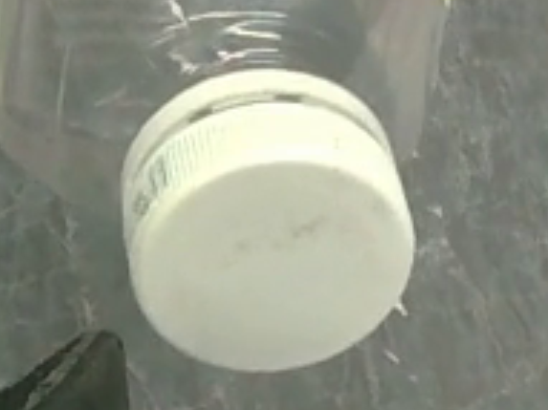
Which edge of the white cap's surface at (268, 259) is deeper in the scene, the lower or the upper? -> lower
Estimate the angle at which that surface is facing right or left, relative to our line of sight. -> 11 degrees right
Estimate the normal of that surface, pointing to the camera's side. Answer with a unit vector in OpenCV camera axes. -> x=0.15, y=0.57, z=-0.81
